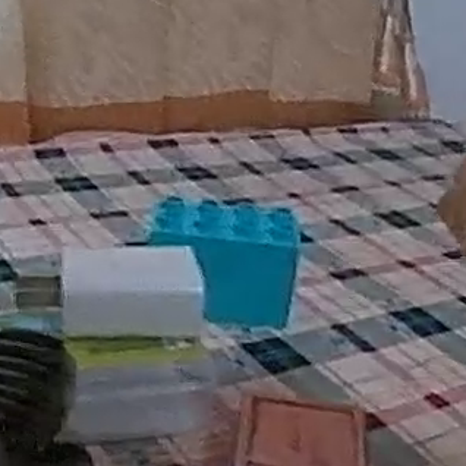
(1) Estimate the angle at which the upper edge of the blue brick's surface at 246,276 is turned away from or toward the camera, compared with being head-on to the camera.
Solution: toward by 25 degrees
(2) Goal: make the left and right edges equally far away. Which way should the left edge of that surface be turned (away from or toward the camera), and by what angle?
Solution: turn it away from the camera by 1 degree
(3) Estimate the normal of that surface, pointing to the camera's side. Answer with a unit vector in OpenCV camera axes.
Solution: (0.01, 0.37, -0.93)
